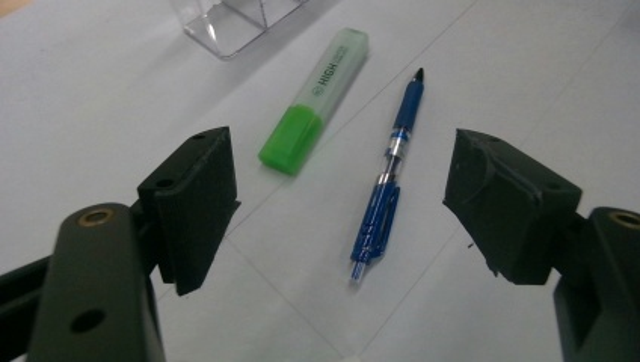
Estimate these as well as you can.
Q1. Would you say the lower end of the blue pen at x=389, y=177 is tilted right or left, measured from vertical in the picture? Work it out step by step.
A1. Ends: lower x=359, y=282; upper x=419, y=68
Result: Left

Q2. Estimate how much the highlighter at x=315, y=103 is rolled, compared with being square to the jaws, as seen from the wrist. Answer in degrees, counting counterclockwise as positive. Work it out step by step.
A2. Ends: upper x=361, y=31; lower x=272, y=169
Axis, lower to upper (right, down, forward): (0.46, -0.81, 0.36)
Fingers: (0.00, -0.30, 0.95)
Result: -35

